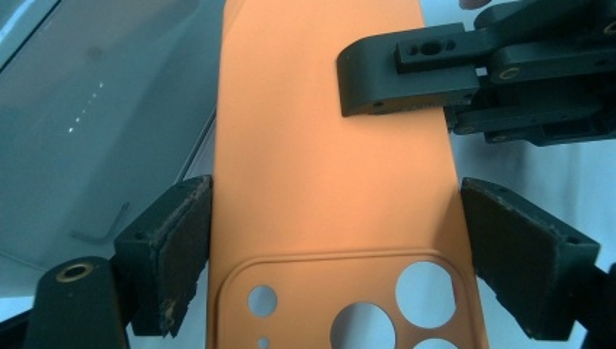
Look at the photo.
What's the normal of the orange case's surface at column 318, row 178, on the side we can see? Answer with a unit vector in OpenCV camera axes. (-0.04, -0.26, -0.97)
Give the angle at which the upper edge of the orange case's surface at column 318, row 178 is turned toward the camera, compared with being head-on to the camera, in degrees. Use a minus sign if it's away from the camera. -14
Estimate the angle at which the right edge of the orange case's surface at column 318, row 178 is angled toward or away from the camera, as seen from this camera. 0 degrees
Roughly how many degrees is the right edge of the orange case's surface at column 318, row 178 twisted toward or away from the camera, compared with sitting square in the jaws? 2 degrees toward
